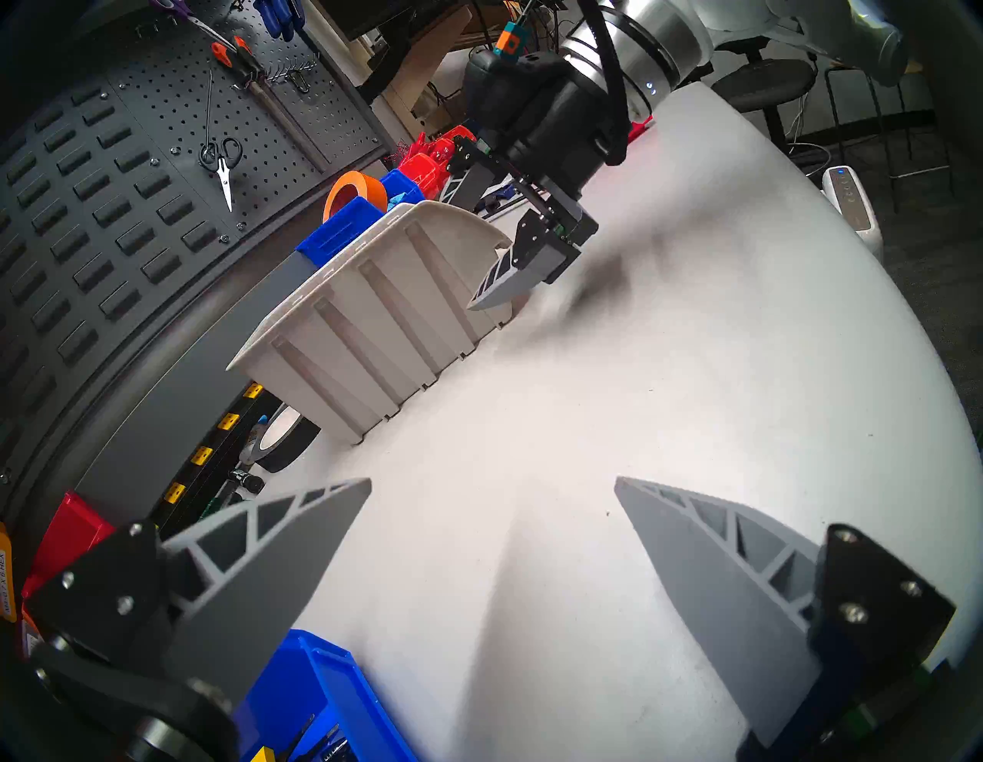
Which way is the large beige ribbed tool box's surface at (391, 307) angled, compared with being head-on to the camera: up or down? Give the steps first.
Normal (right, down, forward): (0.34, 0.51, -0.79)
Result: Down
